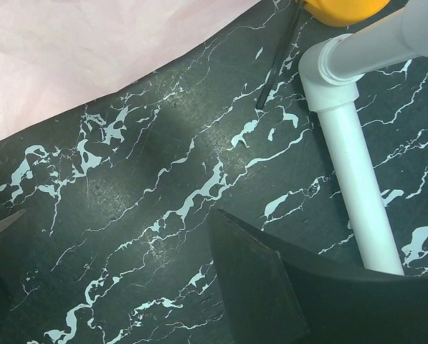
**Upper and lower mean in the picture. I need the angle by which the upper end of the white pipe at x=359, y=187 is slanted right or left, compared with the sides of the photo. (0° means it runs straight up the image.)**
17 deg left

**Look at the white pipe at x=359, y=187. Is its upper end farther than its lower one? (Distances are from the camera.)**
no

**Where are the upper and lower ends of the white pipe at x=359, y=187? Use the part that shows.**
x=334, y=107 and x=386, y=275

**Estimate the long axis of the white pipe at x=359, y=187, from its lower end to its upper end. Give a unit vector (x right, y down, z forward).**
x=-0.34, y=-0.91, z=-0.24

